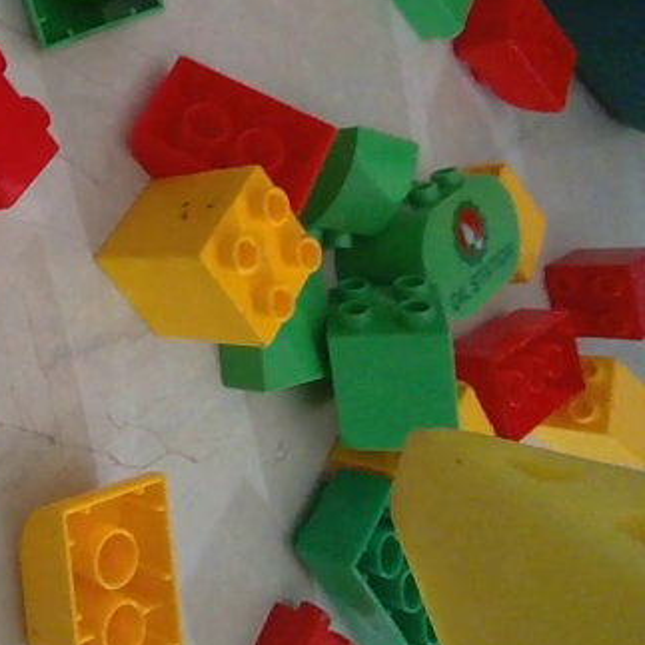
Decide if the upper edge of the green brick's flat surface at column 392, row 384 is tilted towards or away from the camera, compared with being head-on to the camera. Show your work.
Normal (right, down, forward): (-0.06, 0.48, -0.88)
Result: Towards the camera.
